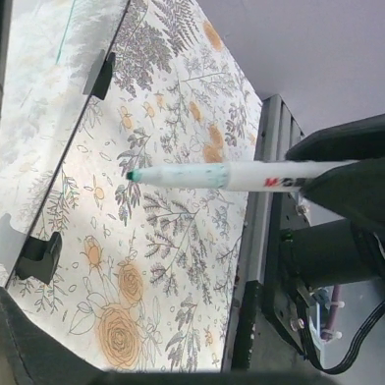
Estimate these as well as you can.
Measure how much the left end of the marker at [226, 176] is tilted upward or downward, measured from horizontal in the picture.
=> 0 degrees
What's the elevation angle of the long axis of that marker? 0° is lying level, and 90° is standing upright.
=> 52 degrees
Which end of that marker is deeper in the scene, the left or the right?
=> the right end
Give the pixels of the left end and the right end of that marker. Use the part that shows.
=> [126, 176] and [353, 175]
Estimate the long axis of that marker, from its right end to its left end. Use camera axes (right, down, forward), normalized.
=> [-0.99, -0.04, -0.12]
